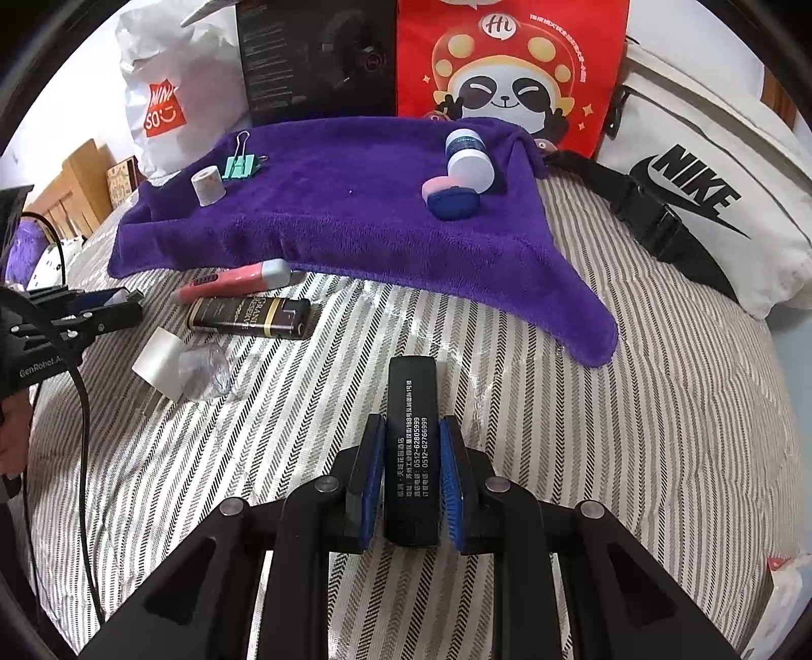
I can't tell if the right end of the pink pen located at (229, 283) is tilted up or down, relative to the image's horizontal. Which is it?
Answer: Up.
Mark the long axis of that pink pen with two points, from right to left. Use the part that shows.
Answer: (290, 272) and (170, 296)
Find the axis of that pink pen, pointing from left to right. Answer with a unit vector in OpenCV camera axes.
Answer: (0.99, -0.10, 0.07)
